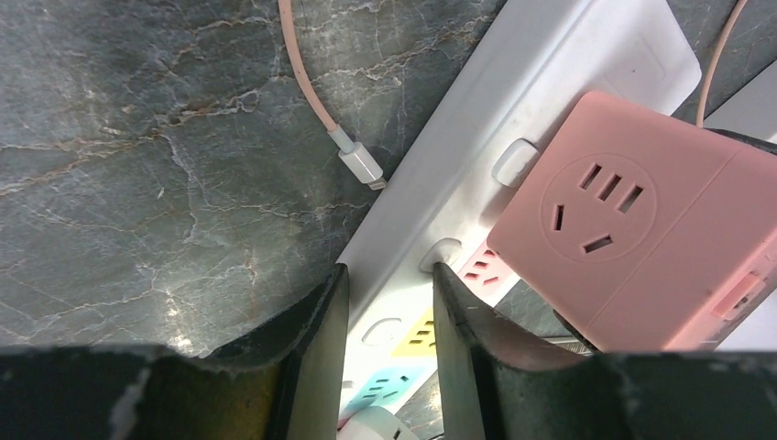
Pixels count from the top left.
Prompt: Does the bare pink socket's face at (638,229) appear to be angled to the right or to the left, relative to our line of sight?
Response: left

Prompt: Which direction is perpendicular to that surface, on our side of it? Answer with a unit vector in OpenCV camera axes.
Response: [-0.76, -0.19, -0.62]

